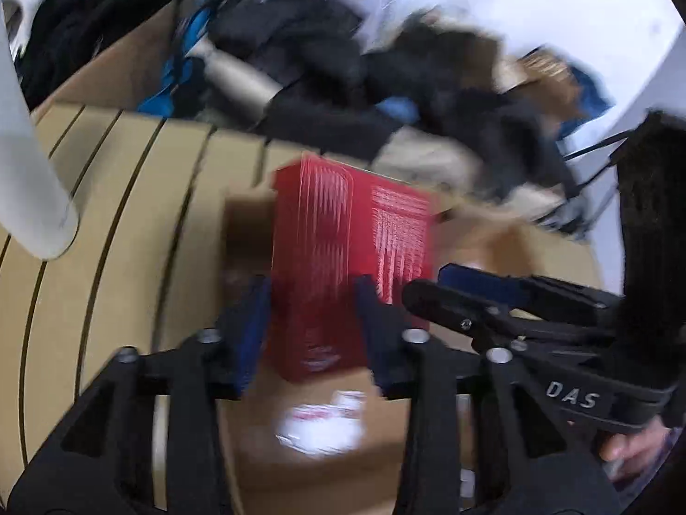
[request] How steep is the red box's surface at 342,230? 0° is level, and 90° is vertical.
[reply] 22 deg
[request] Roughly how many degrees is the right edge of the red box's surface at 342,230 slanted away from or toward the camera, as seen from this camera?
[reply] away by 38 deg
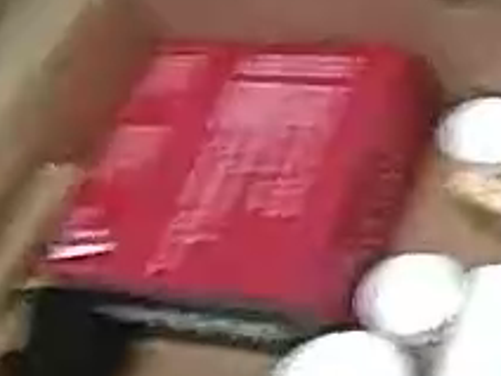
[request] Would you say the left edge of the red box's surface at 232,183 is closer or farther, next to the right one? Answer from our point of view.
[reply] farther
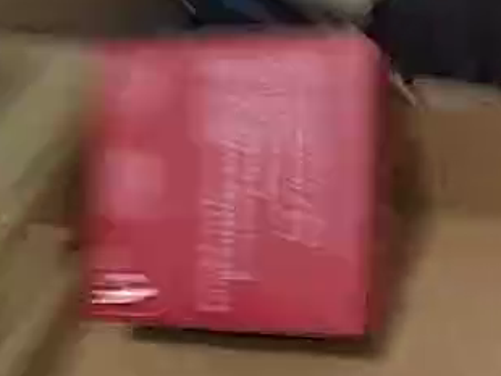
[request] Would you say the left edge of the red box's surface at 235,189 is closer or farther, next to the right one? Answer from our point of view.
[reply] farther
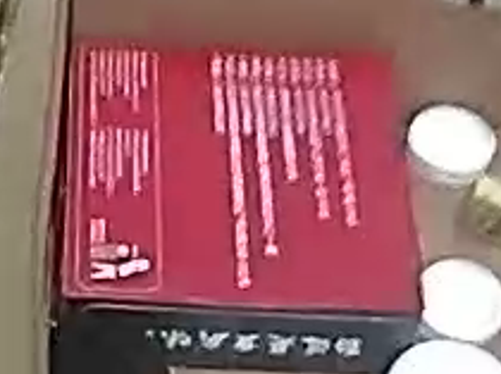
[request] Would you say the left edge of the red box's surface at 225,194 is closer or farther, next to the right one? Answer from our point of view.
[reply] closer
